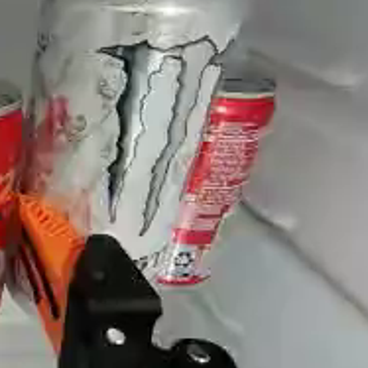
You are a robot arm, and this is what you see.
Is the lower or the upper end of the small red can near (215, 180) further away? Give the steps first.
Ends: upper (257, 67); lower (173, 288)
Axis, lower to upper (right, down, forward): [0.29, -0.87, -0.39]
Result: lower

